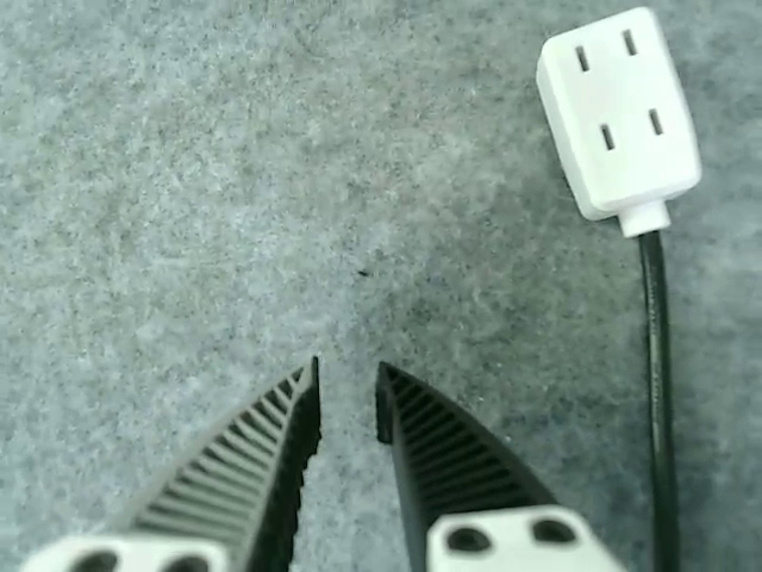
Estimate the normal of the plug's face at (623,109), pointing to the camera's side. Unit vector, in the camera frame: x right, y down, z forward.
x=-0.29, y=-0.05, z=-0.96
